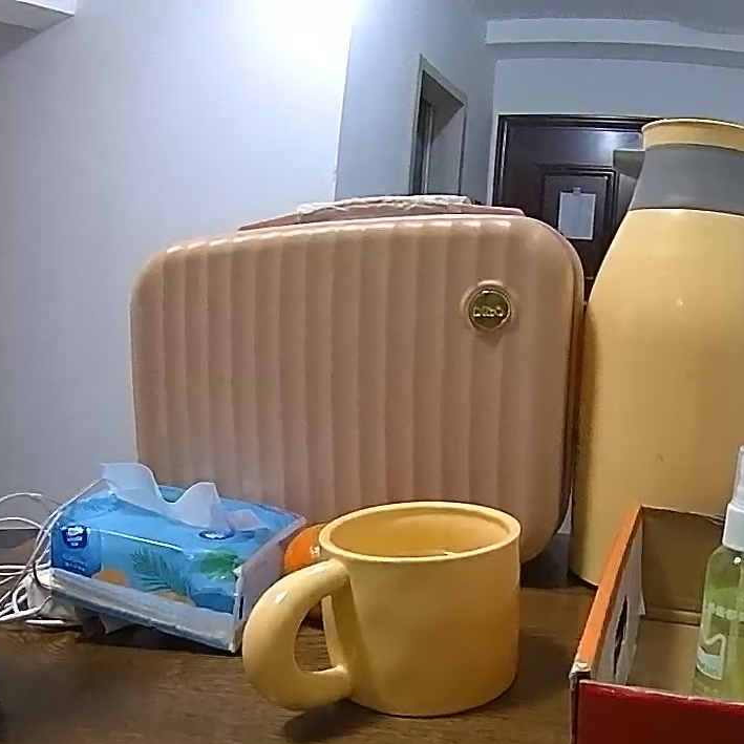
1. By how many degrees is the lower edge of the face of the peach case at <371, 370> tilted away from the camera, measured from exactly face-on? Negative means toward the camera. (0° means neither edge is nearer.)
5
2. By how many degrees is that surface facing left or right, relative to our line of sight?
18° left
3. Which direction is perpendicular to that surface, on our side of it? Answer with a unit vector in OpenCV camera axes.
[-0.31, 0.08, -0.95]
